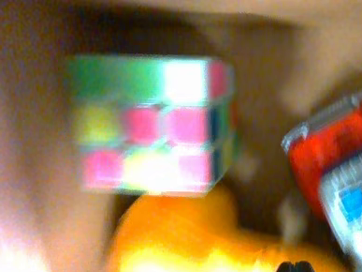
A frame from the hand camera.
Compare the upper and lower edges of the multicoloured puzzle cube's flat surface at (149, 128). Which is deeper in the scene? lower
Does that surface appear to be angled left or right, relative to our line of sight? left
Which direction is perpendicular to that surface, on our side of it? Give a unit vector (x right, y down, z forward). (-0.37, 0.17, -0.91)
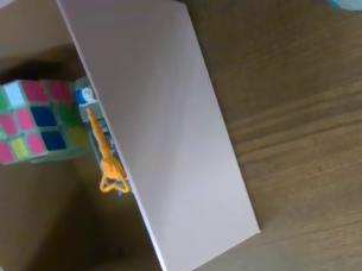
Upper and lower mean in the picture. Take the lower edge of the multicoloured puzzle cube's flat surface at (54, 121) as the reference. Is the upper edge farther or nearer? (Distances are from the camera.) farther
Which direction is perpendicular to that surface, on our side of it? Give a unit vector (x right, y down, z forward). (0.67, -0.20, -0.72)
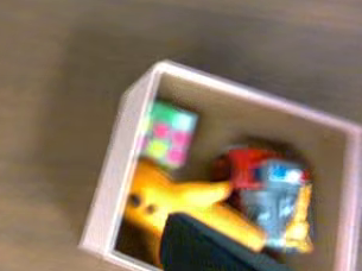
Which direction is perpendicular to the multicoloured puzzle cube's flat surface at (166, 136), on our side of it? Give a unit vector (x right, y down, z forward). (0.44, -0.21, -0.87)
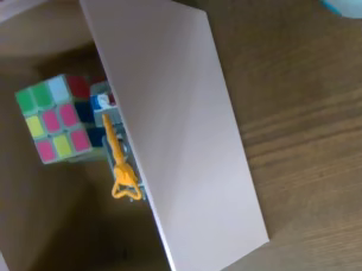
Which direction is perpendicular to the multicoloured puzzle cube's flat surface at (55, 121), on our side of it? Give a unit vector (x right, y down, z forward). (-0.70, 0.11, -0.71)
